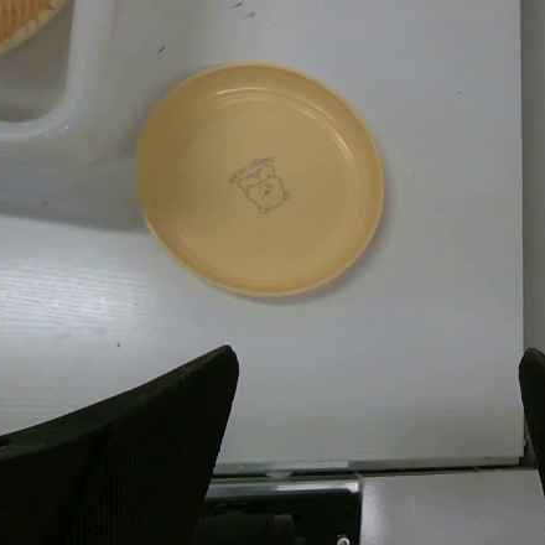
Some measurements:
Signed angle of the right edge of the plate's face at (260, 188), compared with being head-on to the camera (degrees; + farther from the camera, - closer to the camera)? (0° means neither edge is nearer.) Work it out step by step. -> Normal (right, down, forward): [0.07, -0.16, -0.98]
Result: 4
